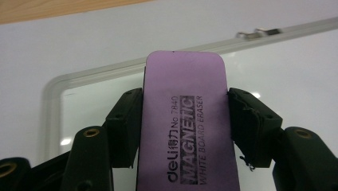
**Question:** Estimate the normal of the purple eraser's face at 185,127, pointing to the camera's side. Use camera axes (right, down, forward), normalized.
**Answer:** x=0.04, y=-0.41, z=-0.91

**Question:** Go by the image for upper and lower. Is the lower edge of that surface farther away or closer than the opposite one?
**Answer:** Closer.

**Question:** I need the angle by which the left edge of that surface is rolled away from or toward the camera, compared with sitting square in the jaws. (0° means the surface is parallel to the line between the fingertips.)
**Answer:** Toward by 2°.

